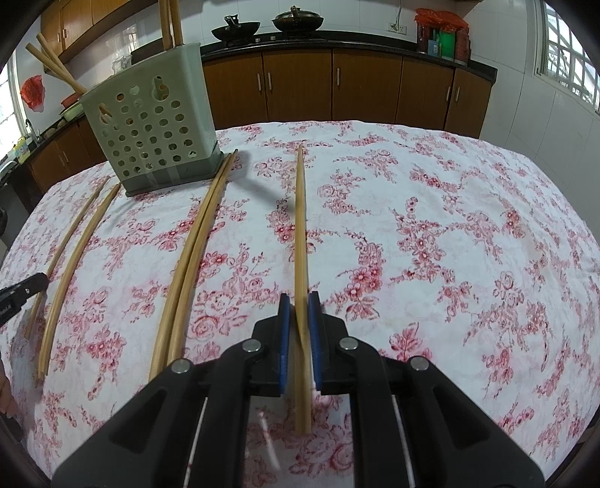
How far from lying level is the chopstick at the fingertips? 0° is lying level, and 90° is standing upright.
1 degree
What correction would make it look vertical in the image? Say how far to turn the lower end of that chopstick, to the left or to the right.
Turn it left by 1 degree
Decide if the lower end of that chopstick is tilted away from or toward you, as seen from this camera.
Toward
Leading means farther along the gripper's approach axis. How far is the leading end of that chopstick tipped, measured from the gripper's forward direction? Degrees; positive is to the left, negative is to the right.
0
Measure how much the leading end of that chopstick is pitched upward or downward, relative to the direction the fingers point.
Up by 35 degrees
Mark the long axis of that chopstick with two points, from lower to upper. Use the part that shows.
(302,433) and (299,144)
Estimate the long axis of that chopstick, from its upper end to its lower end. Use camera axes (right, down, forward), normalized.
[0.00, 0.76, -0.65]
